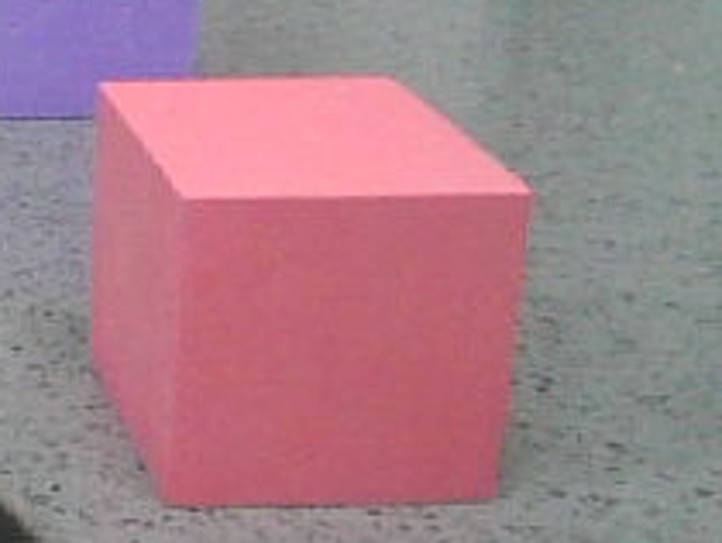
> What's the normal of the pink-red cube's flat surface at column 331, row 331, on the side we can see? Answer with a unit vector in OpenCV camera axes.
[0.33, 0.43, -0.84]
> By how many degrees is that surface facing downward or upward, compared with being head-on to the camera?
29° down.
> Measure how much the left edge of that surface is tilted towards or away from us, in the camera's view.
20° towards.
